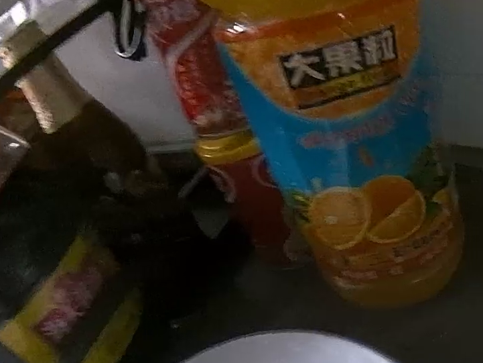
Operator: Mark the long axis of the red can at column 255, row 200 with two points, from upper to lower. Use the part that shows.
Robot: column 217, row 128 and column 295, row 272
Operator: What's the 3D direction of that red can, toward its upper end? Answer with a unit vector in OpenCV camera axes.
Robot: [-0.43, -0.77, -0.47]
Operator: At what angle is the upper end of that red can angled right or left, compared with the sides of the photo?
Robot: 29° left
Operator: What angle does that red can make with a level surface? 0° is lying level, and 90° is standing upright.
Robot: 88°
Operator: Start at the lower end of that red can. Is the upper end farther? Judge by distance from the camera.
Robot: No
